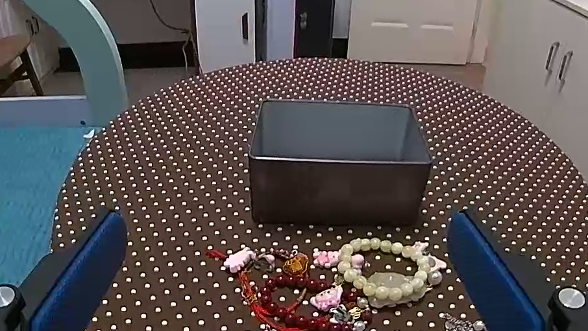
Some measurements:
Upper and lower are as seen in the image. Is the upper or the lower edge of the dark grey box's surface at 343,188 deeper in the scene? lower
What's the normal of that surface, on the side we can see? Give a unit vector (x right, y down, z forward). (-0.04, 0.62, -0.79)
